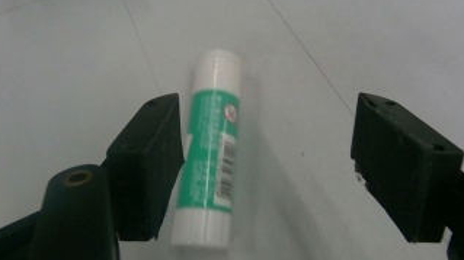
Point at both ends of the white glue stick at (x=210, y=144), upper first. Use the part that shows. (x=221, y=50) and (x=198, y=246)
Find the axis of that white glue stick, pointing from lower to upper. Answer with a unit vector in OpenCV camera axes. [0.08, -0.92, 0.38]
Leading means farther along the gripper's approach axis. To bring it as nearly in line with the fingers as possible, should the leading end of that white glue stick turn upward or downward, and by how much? Turn it downward by 44°.
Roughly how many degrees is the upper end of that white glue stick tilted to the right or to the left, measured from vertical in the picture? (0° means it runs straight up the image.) To the right by 7°.
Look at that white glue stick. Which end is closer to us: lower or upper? The lower end.
